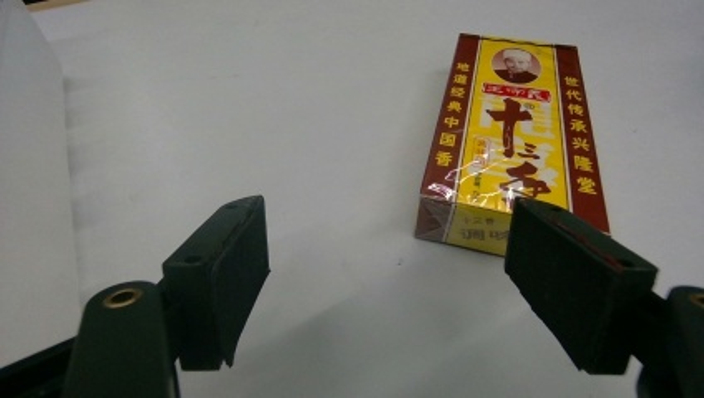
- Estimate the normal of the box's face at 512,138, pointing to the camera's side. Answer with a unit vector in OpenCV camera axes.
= [-0.03, -0.64, -0.77]
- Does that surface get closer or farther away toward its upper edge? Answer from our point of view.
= farther away
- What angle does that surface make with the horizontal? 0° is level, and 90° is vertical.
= 0°
